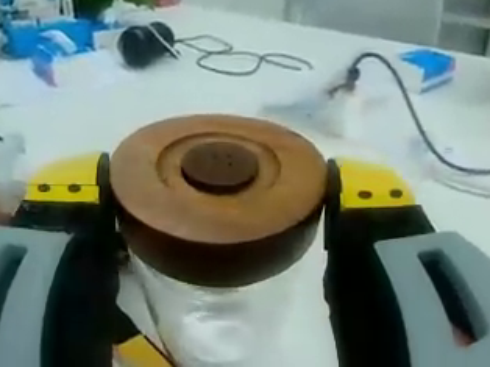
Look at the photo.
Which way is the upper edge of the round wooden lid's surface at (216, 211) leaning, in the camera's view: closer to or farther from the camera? Farther from the camera
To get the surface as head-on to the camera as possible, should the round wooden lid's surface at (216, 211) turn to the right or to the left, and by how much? Turn it 1° to the left
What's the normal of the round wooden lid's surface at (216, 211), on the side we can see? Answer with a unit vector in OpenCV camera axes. (0.06, -0.73, -0.68)
